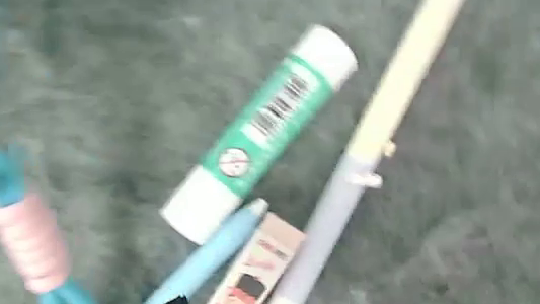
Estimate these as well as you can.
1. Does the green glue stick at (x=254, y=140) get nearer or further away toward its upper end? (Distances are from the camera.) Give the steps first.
Ends: upper (x=341, y=38); lower (x=178, y=231)
Axis, lower to upper (right, down, forward): x=0.64, y=-0.75, z=0.15
Result: Further away
